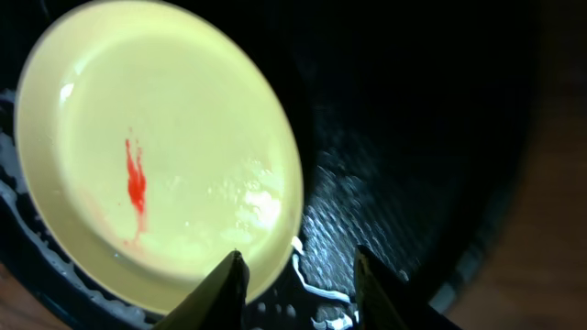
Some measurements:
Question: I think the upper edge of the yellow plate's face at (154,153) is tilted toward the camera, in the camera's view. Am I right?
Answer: Yep

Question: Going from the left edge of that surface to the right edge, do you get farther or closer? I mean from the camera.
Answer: Closer

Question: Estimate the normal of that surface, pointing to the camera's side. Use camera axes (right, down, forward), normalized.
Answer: (-0.23, 0.28, -0.93)

